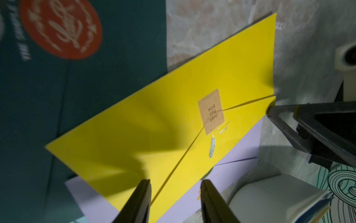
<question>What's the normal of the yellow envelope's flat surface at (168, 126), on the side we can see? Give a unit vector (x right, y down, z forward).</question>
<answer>x=0.49, y=0.26, z=-0.83</answer>
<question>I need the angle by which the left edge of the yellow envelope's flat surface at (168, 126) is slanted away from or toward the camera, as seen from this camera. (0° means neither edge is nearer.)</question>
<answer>27° toward.</answer>
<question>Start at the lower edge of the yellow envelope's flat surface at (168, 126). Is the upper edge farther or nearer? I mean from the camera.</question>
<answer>Nearer.</answer>
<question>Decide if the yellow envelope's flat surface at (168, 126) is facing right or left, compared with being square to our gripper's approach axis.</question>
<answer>Right.</answer>
